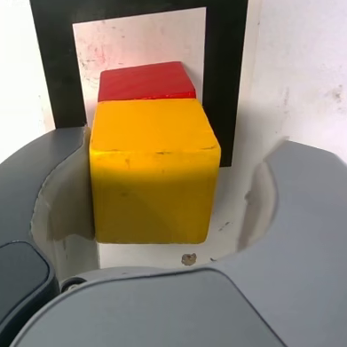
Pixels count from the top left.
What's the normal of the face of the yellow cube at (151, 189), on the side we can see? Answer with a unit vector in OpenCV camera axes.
(0.12, 0.50, -0.86)

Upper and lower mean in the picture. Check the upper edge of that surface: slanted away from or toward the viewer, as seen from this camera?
Toward the viewer

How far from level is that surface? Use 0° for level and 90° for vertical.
5°

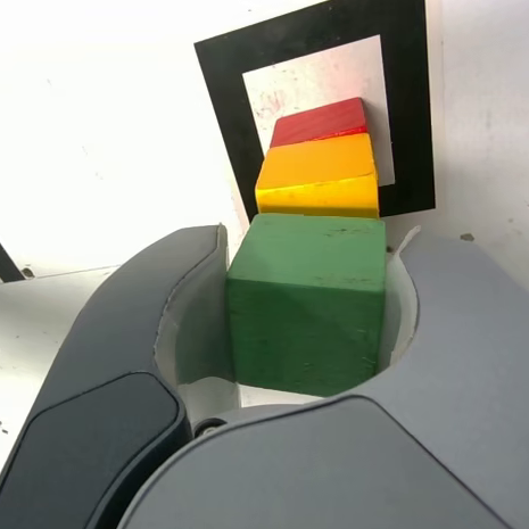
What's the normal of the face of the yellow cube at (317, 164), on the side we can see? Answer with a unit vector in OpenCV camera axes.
(-0.19, -0.81, -0.56)

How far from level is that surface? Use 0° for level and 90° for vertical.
90°

